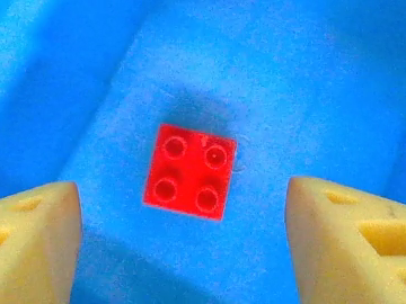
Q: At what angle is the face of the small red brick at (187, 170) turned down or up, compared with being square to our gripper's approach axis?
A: Up by 36°
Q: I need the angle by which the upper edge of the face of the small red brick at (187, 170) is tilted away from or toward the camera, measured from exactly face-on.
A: Toward by 6°
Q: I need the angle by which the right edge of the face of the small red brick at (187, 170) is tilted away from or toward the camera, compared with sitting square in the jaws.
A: Away by 1°
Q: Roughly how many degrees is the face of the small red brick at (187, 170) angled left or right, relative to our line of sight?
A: Right by 2°
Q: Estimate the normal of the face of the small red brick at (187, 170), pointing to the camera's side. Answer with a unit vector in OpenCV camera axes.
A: x=0.07, y=0.07, z=-1.00
